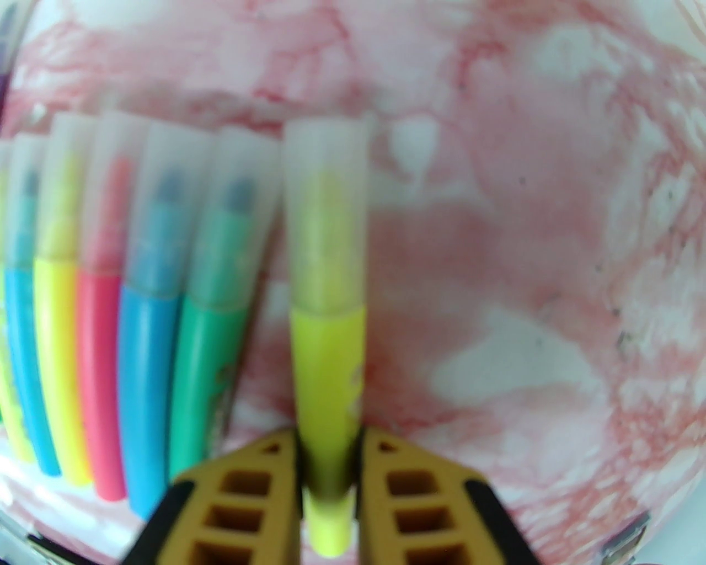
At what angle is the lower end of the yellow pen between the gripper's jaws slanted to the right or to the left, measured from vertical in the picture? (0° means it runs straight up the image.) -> 0 degrees
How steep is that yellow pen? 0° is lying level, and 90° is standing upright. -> 1 degree
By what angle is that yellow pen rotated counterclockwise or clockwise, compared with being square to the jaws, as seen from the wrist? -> 1 degree CW
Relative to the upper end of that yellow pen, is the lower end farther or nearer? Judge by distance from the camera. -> farther
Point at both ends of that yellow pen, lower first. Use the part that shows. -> <328, 557> and <327, 117>
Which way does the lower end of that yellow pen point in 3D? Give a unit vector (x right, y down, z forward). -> (-0.02, 0.96, 0.29)
